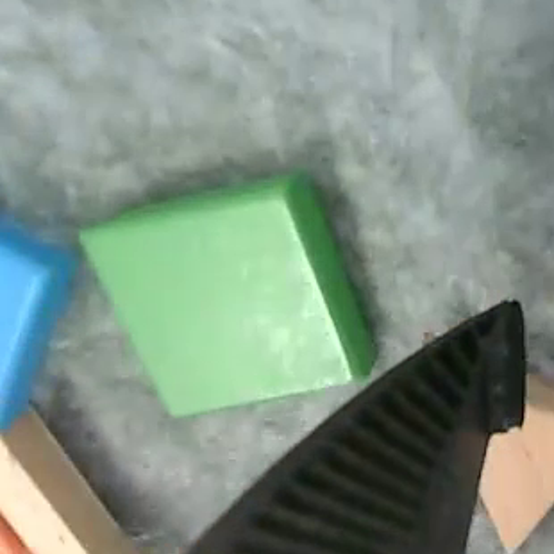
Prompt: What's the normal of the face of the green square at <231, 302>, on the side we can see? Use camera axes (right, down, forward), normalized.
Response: [-0.37, 0.42, -0.83]

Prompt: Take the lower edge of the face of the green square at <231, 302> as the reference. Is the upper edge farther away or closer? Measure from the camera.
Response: Closer

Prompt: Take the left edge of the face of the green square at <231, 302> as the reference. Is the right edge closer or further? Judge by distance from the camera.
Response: Closer

